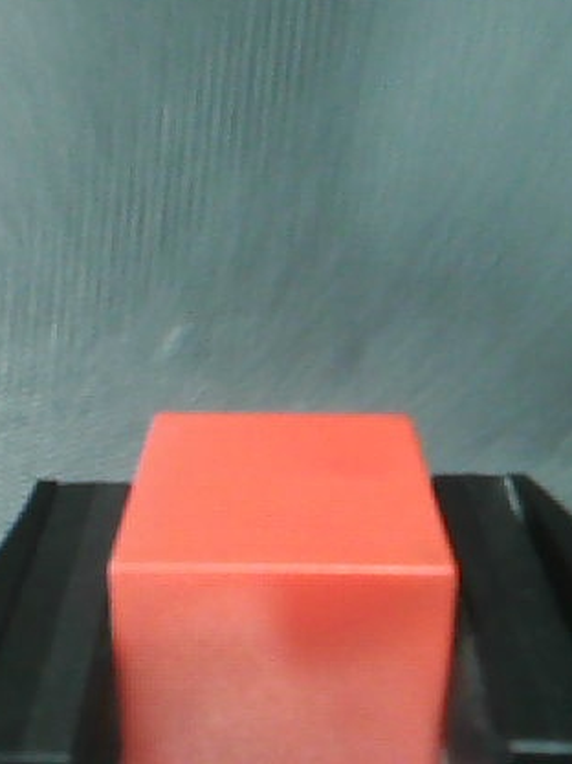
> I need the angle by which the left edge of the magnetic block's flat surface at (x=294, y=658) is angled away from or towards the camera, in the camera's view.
towards the camera by 3°
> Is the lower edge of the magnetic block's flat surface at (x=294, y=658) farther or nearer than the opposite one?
farther
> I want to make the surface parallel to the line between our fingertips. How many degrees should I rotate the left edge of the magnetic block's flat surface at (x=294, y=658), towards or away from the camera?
0°
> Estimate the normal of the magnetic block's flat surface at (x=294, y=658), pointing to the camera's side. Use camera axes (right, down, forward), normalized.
(0.03, 0.44, -0.90)
